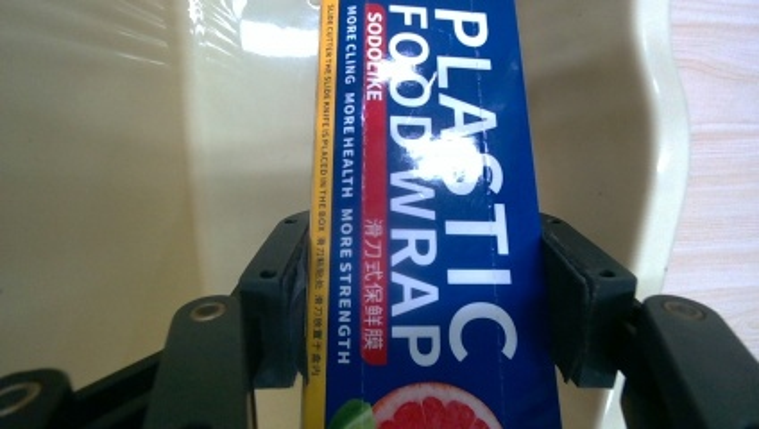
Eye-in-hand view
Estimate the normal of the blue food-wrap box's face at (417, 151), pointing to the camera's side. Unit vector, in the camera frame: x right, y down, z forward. (0.06, -0.14, -0.99)
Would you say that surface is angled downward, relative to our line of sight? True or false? False.
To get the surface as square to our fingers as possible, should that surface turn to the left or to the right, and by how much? Turn it 4° left.
